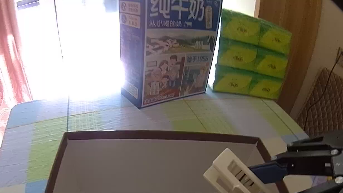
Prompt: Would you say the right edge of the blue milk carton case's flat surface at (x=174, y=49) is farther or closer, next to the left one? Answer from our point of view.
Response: Farther

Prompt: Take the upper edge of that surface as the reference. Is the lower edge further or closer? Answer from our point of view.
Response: Further

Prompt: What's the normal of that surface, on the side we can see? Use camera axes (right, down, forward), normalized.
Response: (0.61, 0.45, -0.65)

